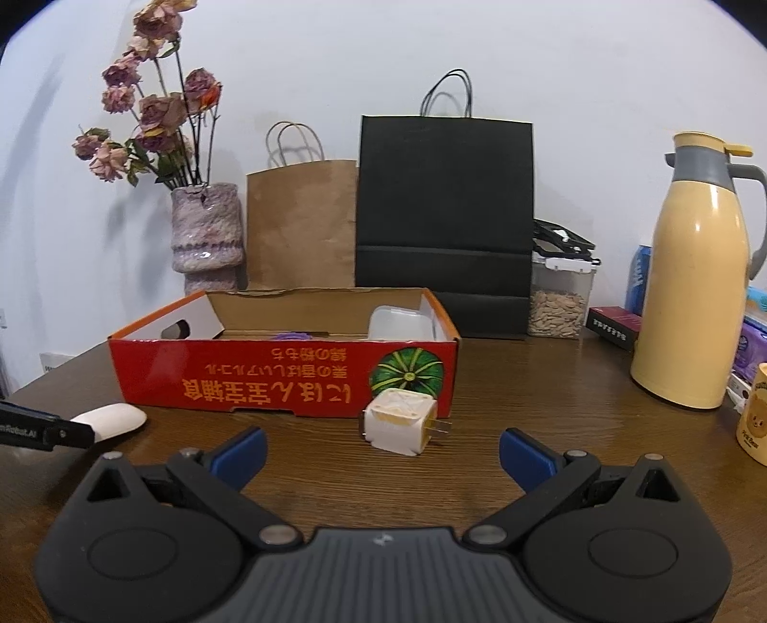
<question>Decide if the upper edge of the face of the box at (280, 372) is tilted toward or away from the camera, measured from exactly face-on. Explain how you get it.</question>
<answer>Normal (right, down, forward): [0.01, 0.30, -0.95]
Result: Toward.</answer>
